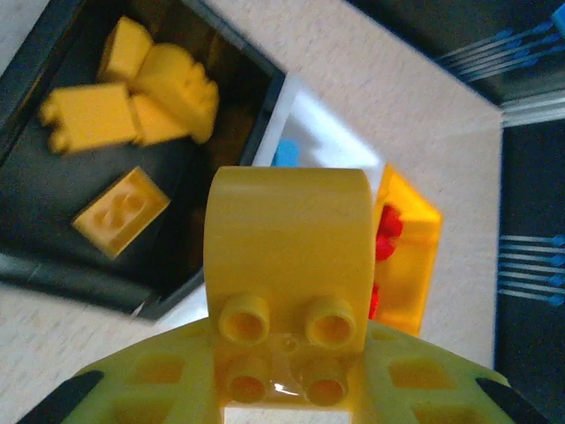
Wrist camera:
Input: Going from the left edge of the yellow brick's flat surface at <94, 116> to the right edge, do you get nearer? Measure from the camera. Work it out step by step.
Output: Normal (right, down, forward): x=0.63, y=0.01, z=-0.78
Result: No
